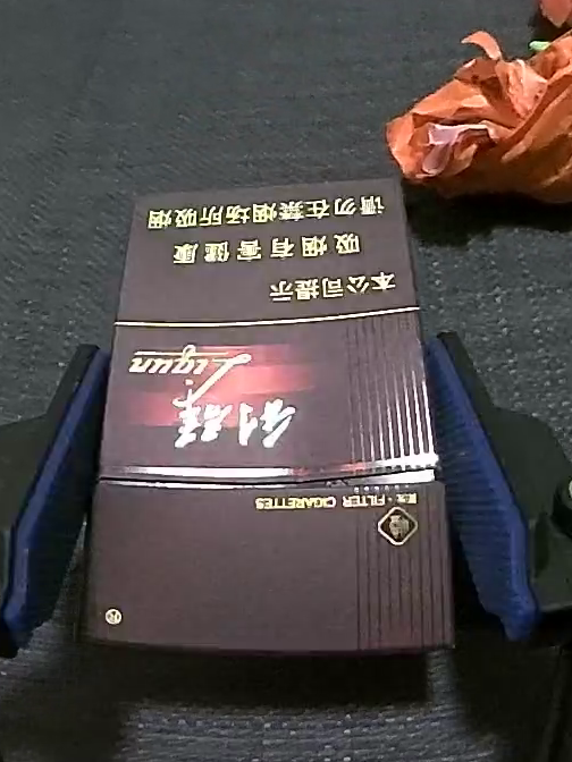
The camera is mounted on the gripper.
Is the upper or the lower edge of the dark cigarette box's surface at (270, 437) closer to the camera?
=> the lower edge
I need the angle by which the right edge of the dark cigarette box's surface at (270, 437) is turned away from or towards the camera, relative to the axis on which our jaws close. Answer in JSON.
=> {"direction": "towards", "degrees": 6}
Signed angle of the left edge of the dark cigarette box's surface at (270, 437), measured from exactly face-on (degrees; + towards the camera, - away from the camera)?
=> -6
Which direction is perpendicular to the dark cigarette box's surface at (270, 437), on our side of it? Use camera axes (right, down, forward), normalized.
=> x=-0.07, y=-0.47, z=-0.88
